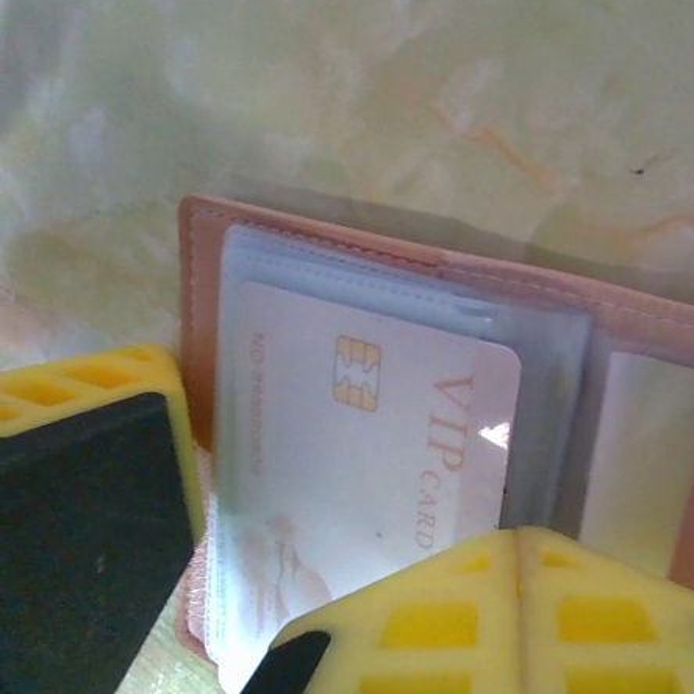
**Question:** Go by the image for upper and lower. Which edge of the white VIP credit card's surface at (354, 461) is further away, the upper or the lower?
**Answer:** Lower.

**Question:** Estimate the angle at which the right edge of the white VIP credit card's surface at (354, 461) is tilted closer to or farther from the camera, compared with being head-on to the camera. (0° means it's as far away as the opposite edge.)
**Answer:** 38 degrees closer.

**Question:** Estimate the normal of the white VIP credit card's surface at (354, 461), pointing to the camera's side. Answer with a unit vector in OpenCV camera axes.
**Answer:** (-0.59, 0.21, -0.78)

